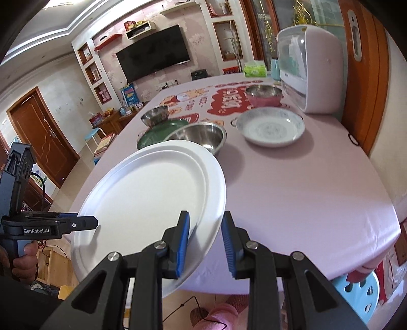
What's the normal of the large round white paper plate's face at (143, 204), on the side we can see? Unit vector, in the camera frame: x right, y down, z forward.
[-0.28, -0.69, -0.67]

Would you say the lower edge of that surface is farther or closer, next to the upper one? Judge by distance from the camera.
closer

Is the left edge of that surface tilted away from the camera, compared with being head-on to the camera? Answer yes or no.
yes

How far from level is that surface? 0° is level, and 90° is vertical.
2°

